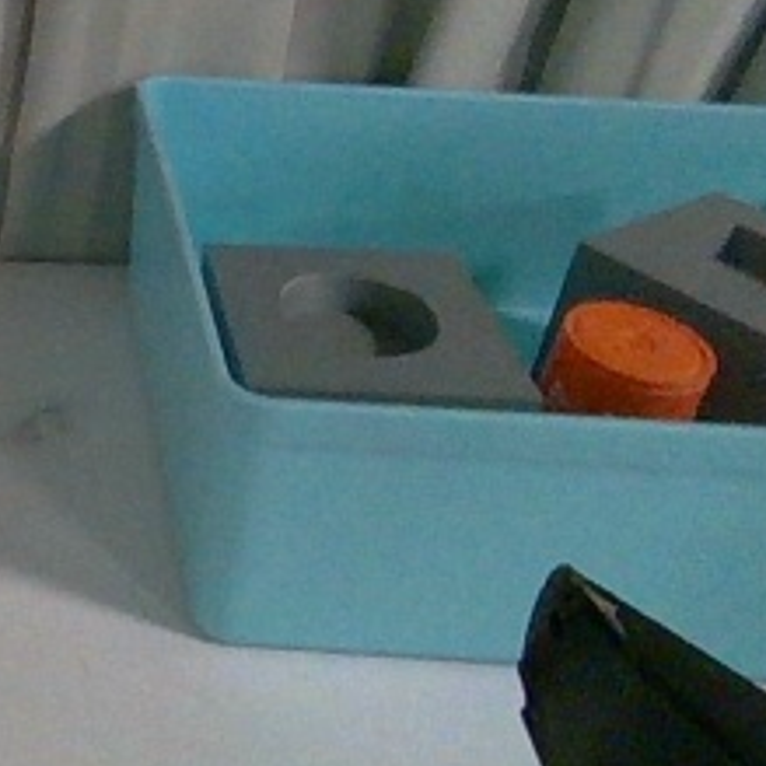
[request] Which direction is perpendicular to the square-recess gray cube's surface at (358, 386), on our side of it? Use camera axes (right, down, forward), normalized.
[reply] x=0.23, y=-0.78, z=-0.58
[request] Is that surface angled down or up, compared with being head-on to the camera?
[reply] up
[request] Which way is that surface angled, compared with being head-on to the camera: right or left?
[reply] right
